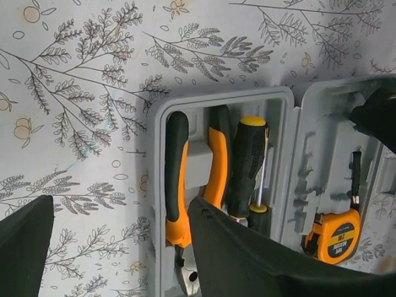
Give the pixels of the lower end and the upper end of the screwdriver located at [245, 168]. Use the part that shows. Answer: [236, 220] and [254, 115]
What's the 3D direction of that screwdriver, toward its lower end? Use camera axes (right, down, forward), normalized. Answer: (-0.09, 0.92, 0.38)
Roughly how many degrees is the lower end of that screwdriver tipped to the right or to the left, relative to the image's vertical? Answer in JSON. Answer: {"direction": "left", "degrees": 10}
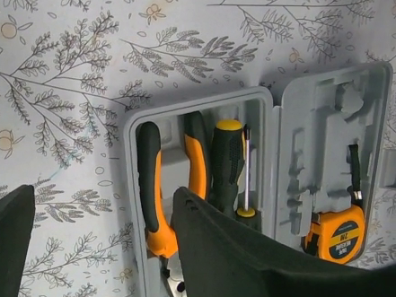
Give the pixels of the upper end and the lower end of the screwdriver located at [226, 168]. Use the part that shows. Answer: [228, 119] and [223, 217]
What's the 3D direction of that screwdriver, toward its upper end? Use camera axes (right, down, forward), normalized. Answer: (0.01, -0.89, -0.45)
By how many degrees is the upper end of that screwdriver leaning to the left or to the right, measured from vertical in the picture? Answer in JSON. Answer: {"direction": "right", "degrees": 3}
